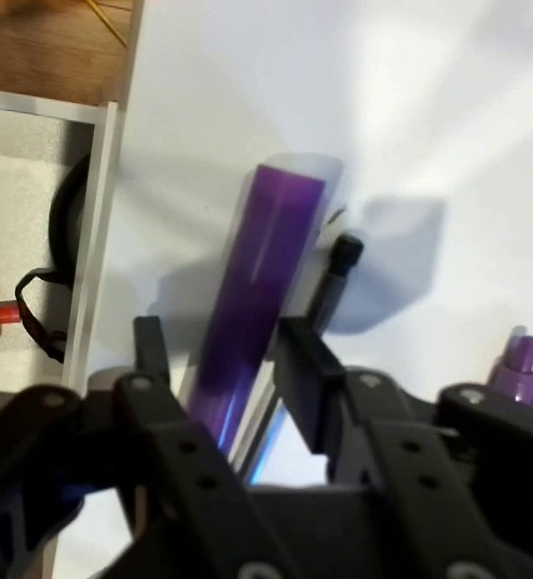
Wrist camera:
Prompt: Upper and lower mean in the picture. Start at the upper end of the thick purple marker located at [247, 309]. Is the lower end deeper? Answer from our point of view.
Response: Yes

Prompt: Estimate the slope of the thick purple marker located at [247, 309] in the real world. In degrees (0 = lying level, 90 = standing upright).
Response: 0°

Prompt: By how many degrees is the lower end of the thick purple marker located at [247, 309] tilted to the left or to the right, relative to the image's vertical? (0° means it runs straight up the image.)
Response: 19° left

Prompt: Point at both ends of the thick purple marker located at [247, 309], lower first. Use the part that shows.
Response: [202, 442] and [294, 173]

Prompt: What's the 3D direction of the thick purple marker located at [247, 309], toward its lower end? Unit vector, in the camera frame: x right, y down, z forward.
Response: (-0.31, 0.93, 0.19)

